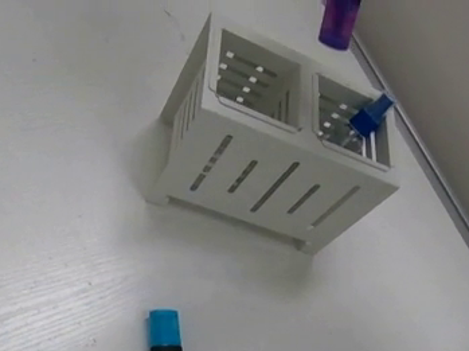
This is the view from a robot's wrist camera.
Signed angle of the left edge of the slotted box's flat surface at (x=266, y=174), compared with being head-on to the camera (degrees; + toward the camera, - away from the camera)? -1
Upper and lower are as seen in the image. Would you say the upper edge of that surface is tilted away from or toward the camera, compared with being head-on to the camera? toward
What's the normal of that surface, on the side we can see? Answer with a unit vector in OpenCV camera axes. (-0.04, 0.77, -0.63)
